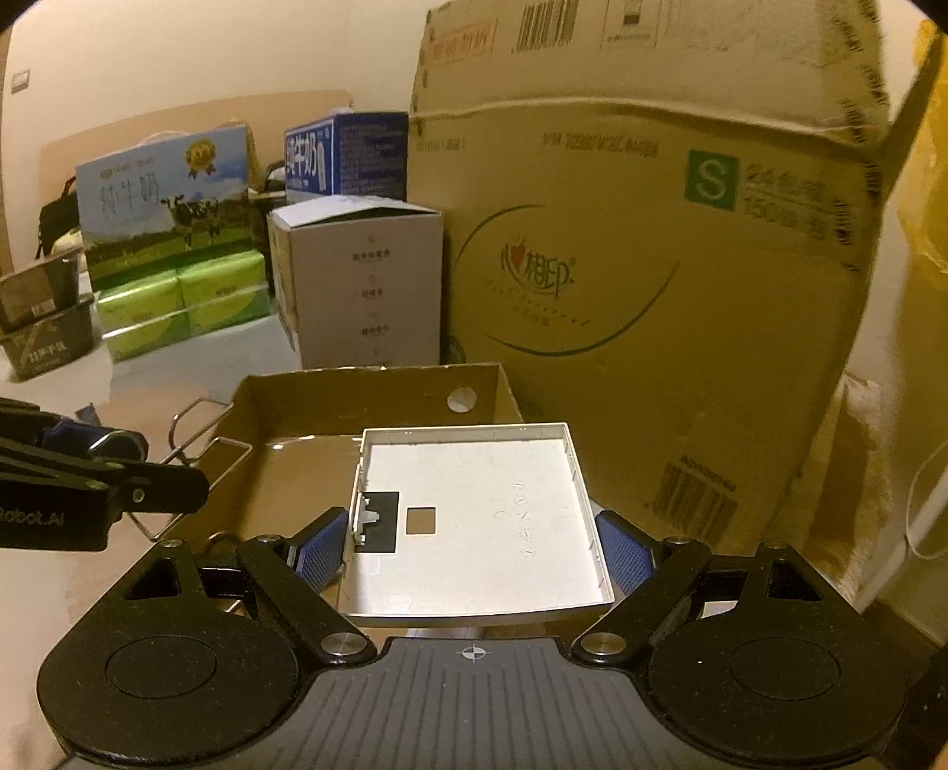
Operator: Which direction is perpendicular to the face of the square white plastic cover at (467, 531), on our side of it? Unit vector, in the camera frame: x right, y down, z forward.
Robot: [-0.01, -0.79, -0.62]
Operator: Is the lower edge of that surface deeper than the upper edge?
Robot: No.
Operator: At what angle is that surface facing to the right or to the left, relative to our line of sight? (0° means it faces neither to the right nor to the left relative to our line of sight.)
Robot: Left by 1 deg.
